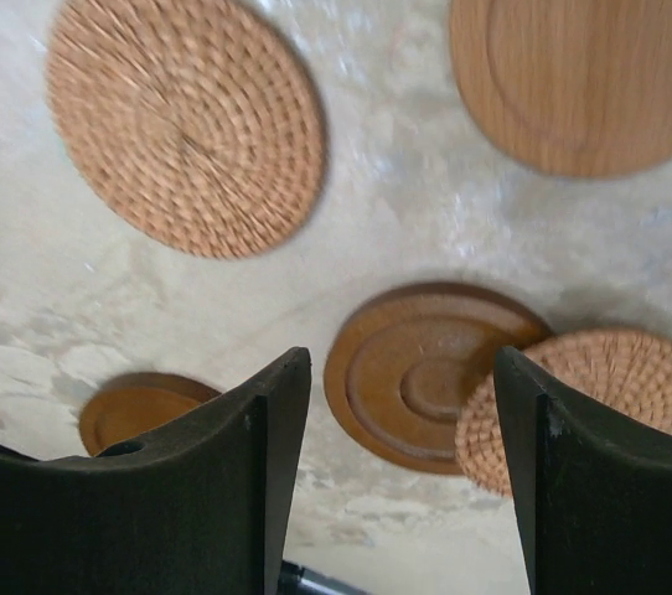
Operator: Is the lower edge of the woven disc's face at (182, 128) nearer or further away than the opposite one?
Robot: Further away
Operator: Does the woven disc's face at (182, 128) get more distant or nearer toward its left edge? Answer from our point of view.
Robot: More distant
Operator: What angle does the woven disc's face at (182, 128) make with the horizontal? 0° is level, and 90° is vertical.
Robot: 0°
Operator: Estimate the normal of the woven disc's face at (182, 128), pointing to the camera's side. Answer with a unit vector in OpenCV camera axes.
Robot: x=-0.24, y=0.55, z=-0.80
